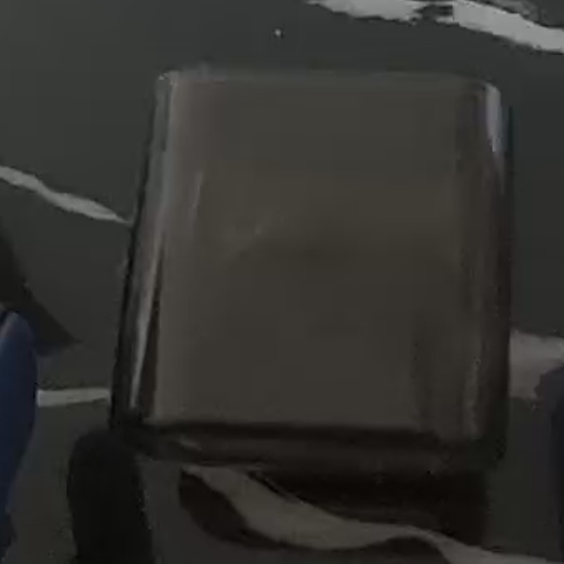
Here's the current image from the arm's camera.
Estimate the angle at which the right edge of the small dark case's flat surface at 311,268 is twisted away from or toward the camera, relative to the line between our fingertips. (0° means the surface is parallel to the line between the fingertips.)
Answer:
5° toward the camera.
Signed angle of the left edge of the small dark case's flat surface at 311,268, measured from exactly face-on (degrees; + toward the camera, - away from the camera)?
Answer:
-4
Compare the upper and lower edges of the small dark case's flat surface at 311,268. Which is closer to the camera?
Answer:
The lower edge.
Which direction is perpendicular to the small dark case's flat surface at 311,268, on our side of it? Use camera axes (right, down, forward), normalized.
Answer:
[-0.09, -0.33, -0.94]
